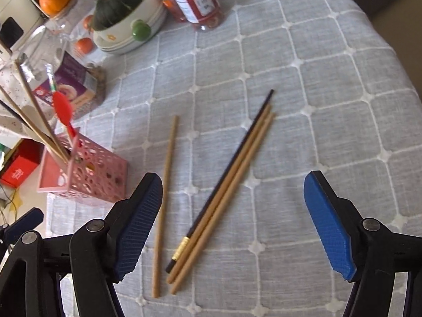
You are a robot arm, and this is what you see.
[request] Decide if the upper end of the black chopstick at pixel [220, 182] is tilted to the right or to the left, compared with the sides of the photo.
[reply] To the right
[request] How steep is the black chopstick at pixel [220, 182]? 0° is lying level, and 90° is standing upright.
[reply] 1°
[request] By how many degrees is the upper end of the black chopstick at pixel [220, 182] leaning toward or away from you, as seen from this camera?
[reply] Away from me by 1°
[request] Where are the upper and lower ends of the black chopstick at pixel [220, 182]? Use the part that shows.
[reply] [273, 89] and [165, 271]
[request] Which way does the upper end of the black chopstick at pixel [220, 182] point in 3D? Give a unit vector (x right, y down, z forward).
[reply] [0.51, -0.86, 0.08]
